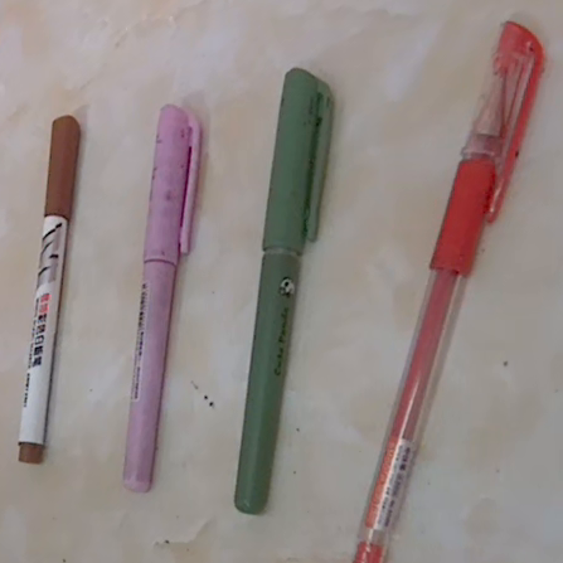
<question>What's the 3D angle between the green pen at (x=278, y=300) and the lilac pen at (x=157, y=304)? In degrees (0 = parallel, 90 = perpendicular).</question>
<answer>2 deg</answer>
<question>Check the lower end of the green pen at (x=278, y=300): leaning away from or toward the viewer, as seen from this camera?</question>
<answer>Toward</answer>
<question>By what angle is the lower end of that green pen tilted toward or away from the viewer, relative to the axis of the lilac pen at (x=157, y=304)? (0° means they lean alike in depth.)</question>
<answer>1 deg away</answer>
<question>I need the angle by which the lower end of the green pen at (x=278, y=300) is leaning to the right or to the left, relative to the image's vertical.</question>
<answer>9 deg left</answer>
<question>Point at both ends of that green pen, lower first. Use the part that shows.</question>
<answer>(x=246, y=512) and (x=313, y=69)</answer>
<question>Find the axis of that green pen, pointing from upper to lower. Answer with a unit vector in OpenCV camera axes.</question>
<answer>(-0.13, 0.96, -0.24)</answer>
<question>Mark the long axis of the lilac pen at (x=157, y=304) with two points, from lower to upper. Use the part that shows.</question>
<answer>(x=134, y=490) and (x=183, y=106)</answer>
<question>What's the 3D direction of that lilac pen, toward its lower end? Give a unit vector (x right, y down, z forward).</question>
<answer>(-0.10, 0.96, -0.26)</answer>
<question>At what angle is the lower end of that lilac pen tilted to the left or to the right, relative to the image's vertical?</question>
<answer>7 deg left</answer>
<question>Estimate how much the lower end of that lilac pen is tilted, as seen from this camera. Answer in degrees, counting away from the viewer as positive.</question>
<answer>-13</answer>
